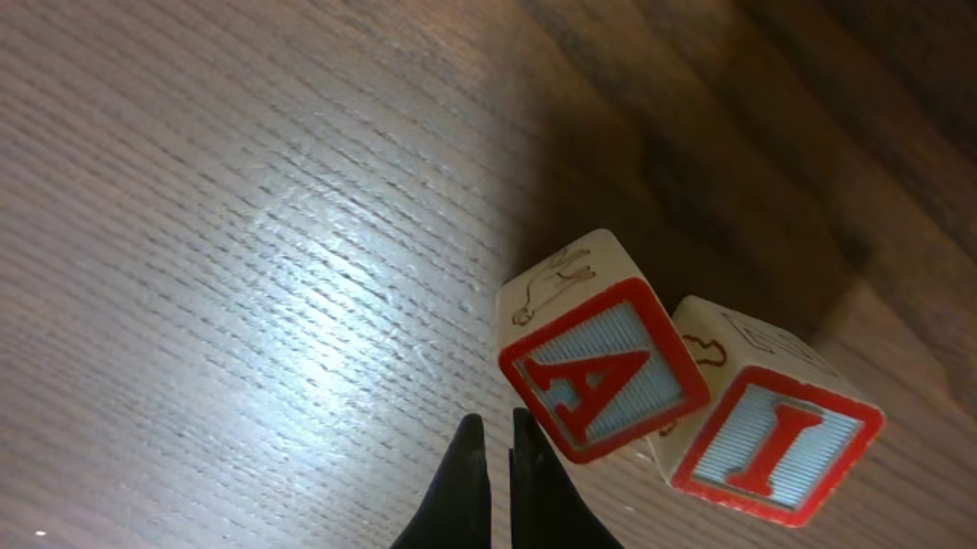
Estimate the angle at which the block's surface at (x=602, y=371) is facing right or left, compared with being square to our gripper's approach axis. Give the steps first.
Normal (right, down, forward): (-0.06, 0.23, -0.97)
Fingers: (0.00, -0.42, 0.91)
Result: 4 degrees left
